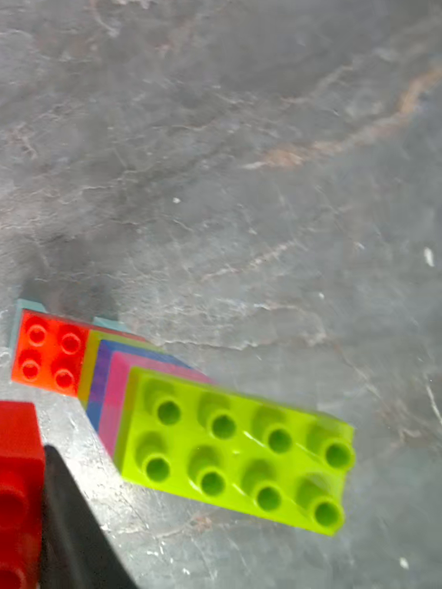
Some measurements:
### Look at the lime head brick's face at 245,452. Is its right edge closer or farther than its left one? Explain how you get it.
Normal (right, down, forward): [0.48, 0.04, -0.88]
Result: farther

